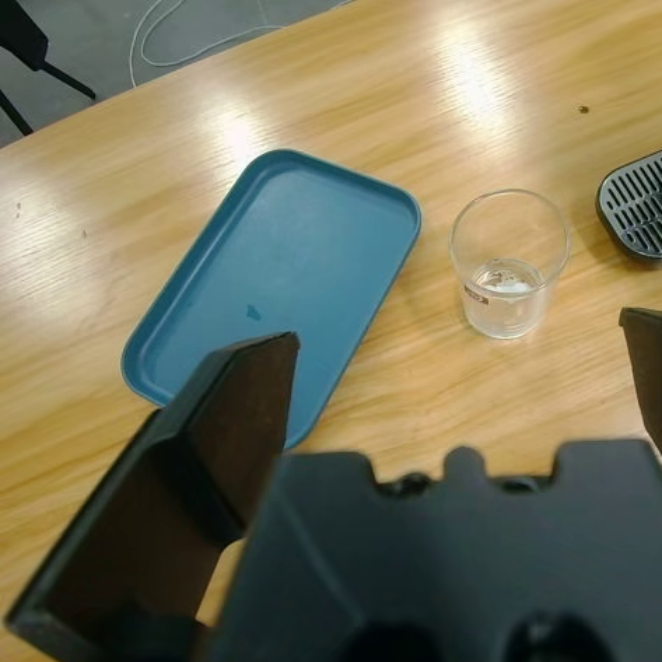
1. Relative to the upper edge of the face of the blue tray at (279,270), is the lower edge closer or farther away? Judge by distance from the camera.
Closer.
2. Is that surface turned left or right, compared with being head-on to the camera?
Left.
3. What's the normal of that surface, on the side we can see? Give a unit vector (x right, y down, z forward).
[-0.34, -0.34, -0.87]
